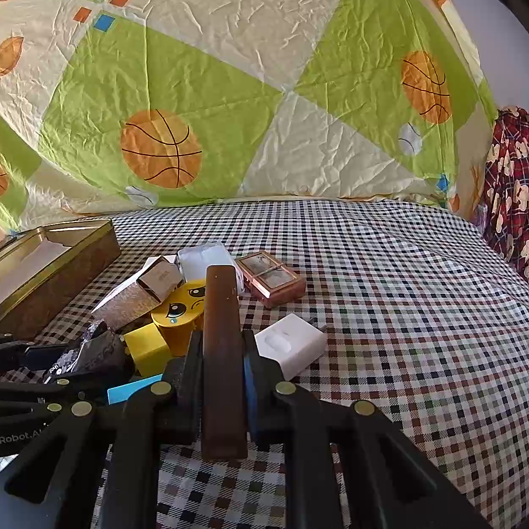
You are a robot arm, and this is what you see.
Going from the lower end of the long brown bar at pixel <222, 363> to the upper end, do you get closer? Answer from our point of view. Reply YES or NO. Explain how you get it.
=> Ends: upper <217, 265>; lower <226, 459>
Axis, lower to upper (right, down, forward): [-0.16, -0.65, 0.75]
Result: NO
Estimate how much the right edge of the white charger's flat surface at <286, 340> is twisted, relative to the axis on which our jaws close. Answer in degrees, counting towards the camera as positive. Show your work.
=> Normal (right, down, forward): [-0.01, -0.88, -0.47]
Line between the fingertips: [0.98, 0.00, 0.17]
Result: 6
